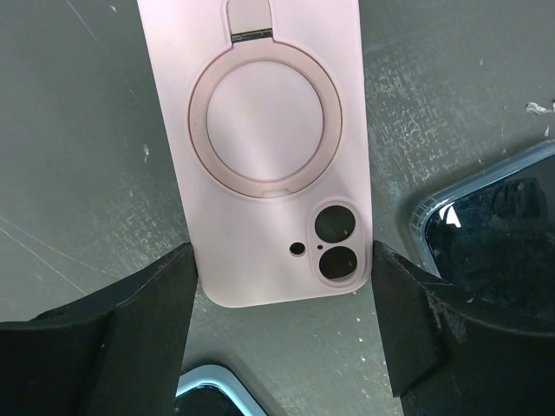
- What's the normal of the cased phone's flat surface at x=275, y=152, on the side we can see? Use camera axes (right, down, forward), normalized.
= [0.02, 0.26, -0.97]
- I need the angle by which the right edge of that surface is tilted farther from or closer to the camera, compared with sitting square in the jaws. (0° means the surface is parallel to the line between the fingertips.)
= Farther by 3 deg.
